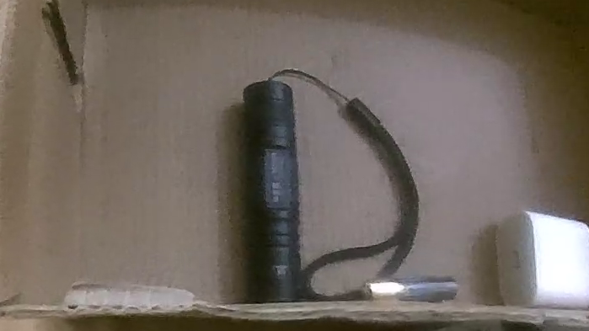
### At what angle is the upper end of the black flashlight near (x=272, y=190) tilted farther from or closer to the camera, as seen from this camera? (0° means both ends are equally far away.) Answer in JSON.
{"direction": "farther", "degrees": 15}

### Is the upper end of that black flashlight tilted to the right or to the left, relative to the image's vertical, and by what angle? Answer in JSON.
{"direction": "left", "degrees": 2}

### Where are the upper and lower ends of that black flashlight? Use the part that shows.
(x=267, y=79) and (x=275, y=302)

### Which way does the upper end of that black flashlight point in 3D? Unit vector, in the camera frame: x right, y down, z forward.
(-0.03, -0.95, 0.30)

